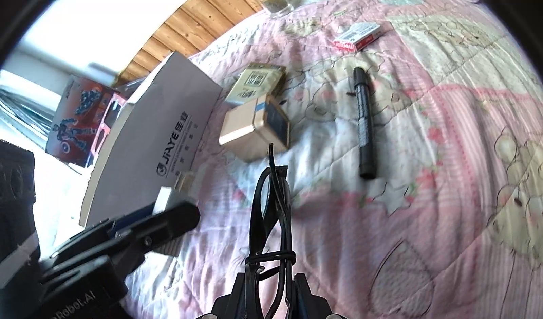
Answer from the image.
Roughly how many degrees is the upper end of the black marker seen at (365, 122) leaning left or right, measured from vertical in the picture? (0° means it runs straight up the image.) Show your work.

Ends: upper (358, 67); lower (366, 179)
Result: left by 4°

